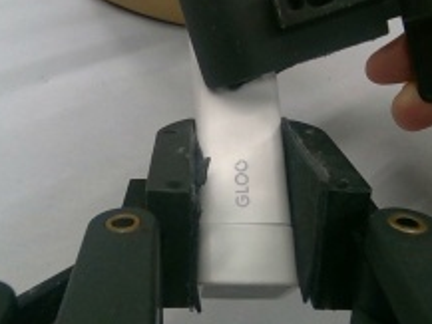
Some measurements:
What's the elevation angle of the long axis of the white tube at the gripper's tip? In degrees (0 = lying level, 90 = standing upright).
20°
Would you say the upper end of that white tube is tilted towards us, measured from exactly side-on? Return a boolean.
false
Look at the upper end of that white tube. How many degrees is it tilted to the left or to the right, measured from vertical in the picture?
2° left
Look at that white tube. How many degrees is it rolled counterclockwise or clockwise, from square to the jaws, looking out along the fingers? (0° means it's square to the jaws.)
0°
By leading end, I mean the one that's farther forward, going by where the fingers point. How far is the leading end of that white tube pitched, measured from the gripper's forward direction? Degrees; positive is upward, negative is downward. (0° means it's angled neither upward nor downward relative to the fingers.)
52
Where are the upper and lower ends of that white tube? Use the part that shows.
239,66 and 248,297
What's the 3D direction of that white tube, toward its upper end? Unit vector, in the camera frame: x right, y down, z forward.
[-0.01, -0.95, 0.32]
